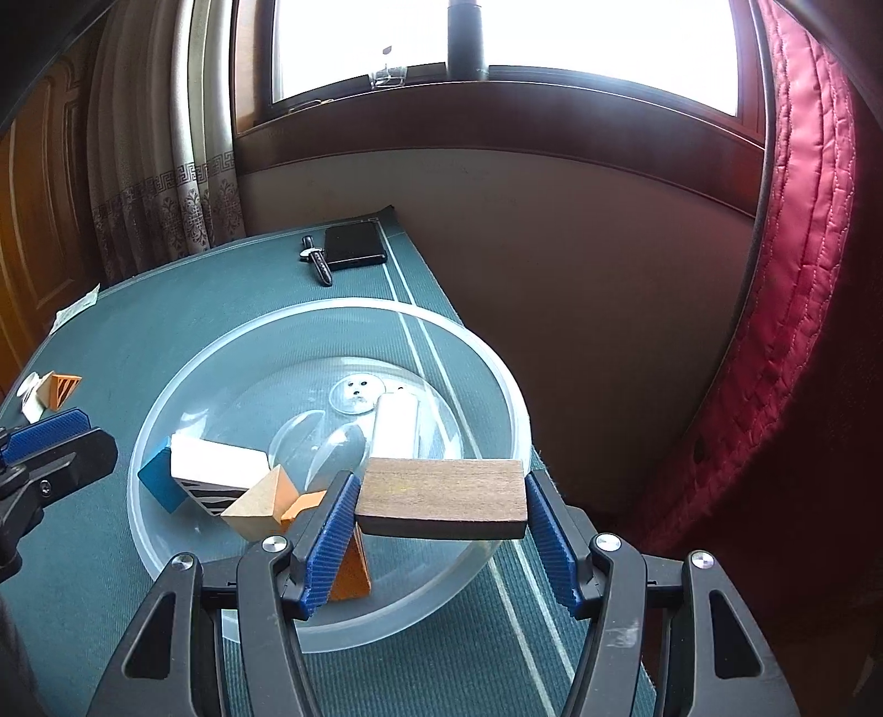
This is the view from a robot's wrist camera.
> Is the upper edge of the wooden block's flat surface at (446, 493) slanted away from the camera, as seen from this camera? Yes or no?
yes
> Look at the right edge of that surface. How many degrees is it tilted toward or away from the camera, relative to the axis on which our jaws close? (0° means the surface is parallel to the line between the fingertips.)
toward by 5 degrees
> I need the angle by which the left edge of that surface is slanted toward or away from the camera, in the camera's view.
away by 5 degrees
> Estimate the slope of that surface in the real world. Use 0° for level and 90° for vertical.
8 degrees
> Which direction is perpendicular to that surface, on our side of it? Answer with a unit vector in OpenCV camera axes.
x=-0.09, y=-0.84, z=-0.53
